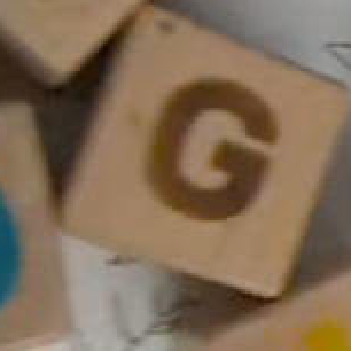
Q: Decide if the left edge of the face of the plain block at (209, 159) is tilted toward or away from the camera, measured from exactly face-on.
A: toward the camera
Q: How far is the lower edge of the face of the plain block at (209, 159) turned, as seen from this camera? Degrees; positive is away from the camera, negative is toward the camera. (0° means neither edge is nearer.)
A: -2
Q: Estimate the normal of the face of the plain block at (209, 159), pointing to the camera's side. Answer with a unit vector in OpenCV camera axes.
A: (0.14, -0.03, -0.99)
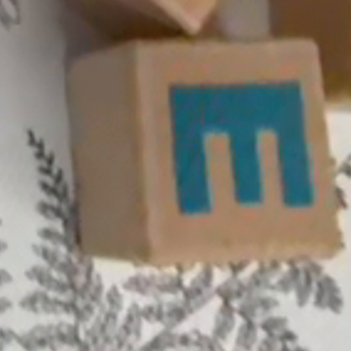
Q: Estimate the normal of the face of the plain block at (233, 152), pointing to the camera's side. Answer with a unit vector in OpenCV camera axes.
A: (0.36, -0.02, -0.93)
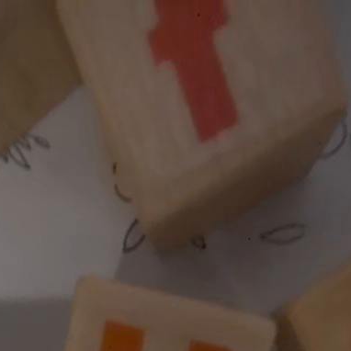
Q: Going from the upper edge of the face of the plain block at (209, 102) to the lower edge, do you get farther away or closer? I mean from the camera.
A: closer
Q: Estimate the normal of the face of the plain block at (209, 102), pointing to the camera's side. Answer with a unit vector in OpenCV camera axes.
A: (-0.02, -0.23, -0.97)
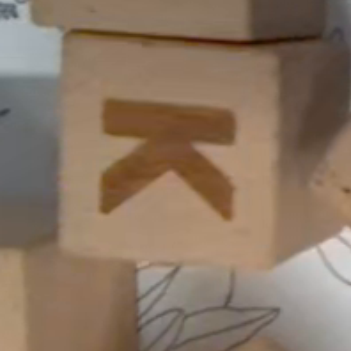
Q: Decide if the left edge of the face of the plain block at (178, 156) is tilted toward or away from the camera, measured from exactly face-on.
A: away from the camera
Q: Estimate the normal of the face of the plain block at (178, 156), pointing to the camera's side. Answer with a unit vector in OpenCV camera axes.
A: (-0.43, 0.13, -0.89)
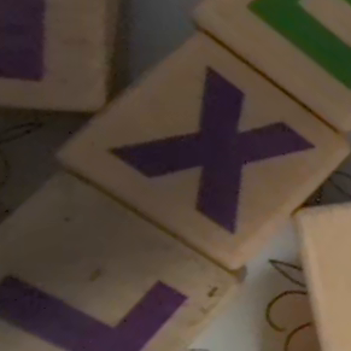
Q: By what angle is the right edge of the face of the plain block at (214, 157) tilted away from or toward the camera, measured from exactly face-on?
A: 2° toward the camera
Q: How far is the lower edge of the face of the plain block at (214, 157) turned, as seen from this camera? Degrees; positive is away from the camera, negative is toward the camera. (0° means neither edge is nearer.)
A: -1
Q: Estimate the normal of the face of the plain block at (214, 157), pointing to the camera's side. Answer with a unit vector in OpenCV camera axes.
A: (-0.06, 0.00, -1.00)
